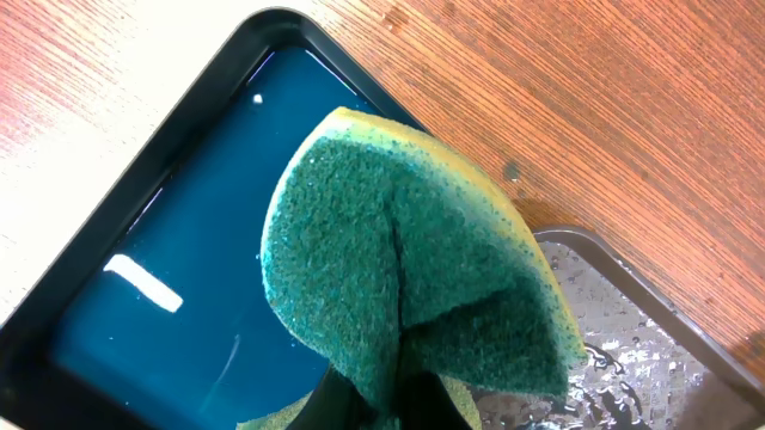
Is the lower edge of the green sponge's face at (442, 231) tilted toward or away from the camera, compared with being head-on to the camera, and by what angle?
2° away from the camera
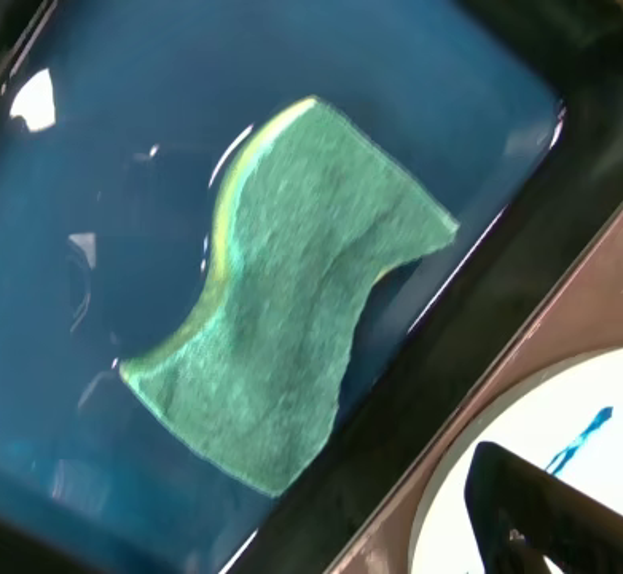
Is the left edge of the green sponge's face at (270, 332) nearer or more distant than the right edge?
nearer
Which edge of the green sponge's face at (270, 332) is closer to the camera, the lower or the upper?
the upper edge
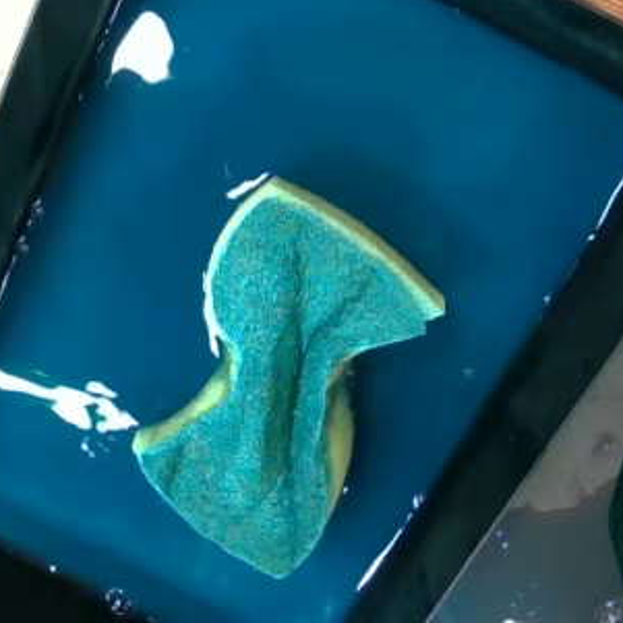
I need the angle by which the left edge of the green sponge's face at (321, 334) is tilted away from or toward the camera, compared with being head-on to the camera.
1° away from the camera
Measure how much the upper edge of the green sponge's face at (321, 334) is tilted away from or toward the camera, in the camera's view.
21° toward the camera
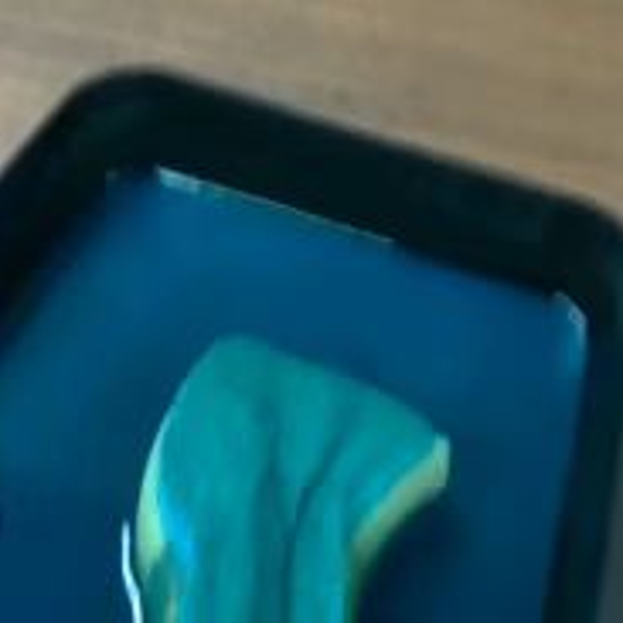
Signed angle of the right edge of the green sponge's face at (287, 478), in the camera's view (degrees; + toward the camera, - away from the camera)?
-5
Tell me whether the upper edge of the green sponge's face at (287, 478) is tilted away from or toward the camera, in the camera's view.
away from the camera
